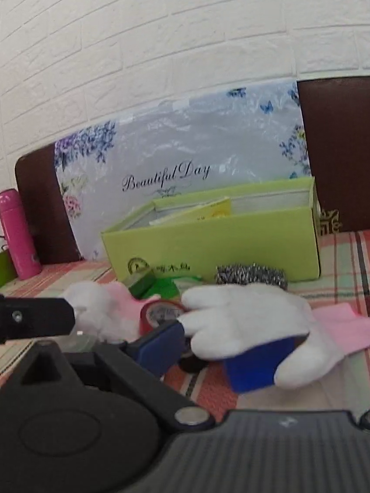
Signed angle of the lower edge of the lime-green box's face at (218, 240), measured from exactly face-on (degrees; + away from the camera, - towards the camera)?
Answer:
25
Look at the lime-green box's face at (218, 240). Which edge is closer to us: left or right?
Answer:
The right edge
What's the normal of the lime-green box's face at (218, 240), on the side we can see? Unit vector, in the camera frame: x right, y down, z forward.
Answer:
x=-0.37, y=0.43, z=-0.83
